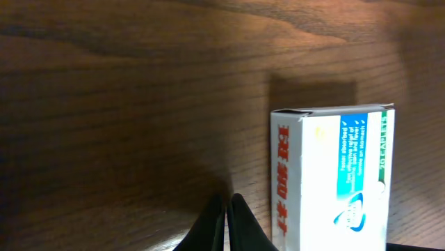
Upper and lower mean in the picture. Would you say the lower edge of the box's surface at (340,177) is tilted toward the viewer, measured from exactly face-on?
Nope
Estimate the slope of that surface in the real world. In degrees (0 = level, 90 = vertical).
6 deg
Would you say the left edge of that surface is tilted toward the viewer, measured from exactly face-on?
Yep
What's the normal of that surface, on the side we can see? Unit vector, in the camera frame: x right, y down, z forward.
[0.28, 0.14, -0.95]
